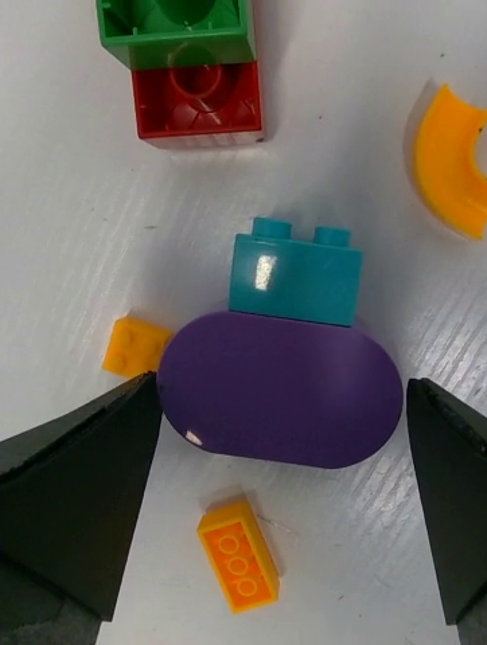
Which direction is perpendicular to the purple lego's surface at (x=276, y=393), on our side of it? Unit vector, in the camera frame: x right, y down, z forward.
(-0.14, 0.17, -0.97)
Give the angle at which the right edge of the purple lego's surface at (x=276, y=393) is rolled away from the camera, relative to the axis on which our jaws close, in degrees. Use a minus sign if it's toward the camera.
-1
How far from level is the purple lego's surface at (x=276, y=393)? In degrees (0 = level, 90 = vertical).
1 degree
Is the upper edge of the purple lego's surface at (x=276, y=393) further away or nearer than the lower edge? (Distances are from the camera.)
nearer
